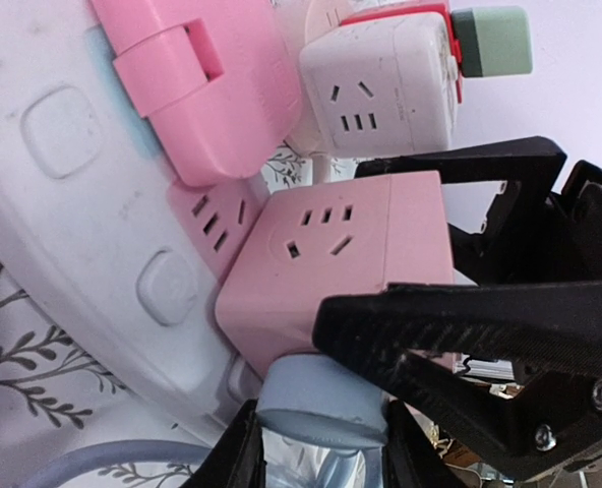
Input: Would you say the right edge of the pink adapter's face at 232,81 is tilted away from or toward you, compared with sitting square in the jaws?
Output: Away from me.
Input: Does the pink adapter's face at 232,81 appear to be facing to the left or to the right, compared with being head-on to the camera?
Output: To the right.
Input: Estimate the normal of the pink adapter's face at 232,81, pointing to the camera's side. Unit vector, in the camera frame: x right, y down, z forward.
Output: x=0.88, y=-0.03, z=-0.47
